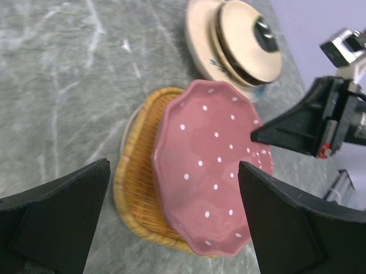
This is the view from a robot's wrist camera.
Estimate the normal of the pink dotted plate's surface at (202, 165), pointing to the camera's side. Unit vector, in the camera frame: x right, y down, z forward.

[0.65, -0.18, -0.74]

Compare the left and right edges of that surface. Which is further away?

The right edge.

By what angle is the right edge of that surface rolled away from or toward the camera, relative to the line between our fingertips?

40 deg away from the camera.

